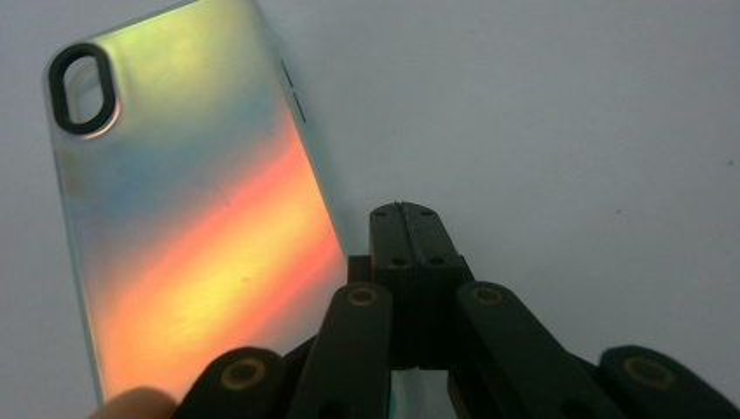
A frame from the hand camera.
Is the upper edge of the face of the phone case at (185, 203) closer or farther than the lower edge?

farther

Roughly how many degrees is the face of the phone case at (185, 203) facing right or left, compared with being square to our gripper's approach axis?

1 deg left

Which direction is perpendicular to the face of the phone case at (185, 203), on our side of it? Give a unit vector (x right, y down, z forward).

(-0.02, -0.23, -0.97)

